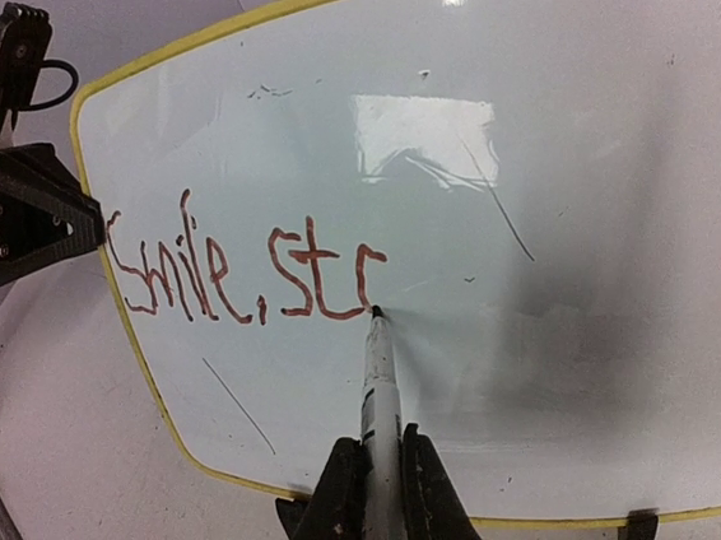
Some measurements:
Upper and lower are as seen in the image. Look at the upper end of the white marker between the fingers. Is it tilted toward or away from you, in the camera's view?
away from me

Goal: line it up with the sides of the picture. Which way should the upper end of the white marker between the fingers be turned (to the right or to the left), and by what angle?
turn it 2° to the right

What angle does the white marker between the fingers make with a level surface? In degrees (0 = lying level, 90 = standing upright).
34°

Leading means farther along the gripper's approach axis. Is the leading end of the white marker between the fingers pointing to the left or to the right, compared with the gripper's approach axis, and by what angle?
1° to the left

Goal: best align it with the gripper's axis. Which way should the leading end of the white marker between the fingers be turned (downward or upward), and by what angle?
turn it 12° upward

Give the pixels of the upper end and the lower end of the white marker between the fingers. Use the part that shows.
377,306 and 386,539

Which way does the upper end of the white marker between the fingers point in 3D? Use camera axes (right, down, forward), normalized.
(0.02, -0.32, 0.95)

